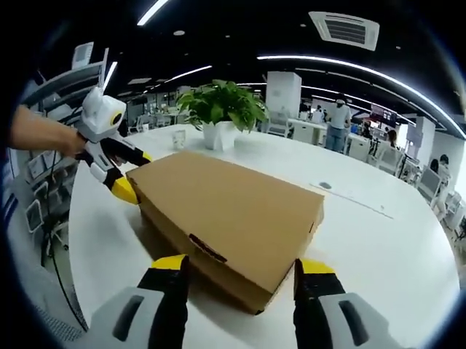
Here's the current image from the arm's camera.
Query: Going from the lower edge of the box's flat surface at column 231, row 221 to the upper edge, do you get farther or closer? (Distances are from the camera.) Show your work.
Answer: Normal (right, down, forward): [-0.01, -0.90, -0.44]
Result: farther
